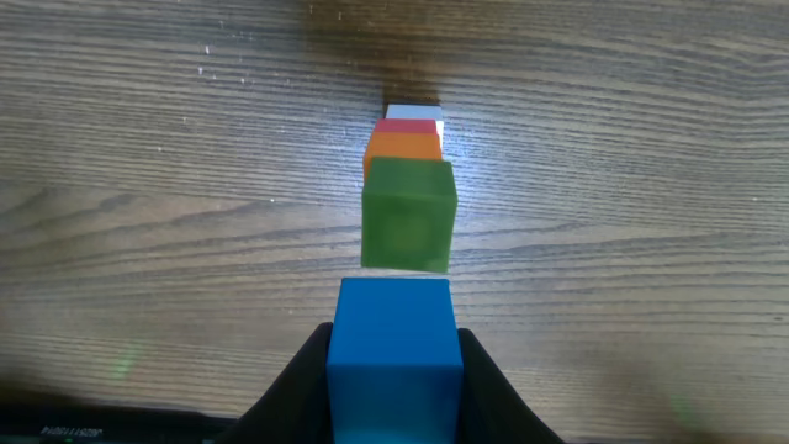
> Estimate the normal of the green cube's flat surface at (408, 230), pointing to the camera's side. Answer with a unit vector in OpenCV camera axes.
x=-0.07, y=0.42, z=-0.90
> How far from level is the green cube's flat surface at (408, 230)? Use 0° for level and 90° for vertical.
4 deg.
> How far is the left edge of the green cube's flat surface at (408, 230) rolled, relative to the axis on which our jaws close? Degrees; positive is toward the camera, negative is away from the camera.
-3
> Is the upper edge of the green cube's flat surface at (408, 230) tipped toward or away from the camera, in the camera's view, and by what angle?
Toward the camera by 26 deg.
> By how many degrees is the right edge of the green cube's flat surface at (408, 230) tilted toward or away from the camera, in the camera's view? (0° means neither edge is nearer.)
Toward the camera by 3 deg.
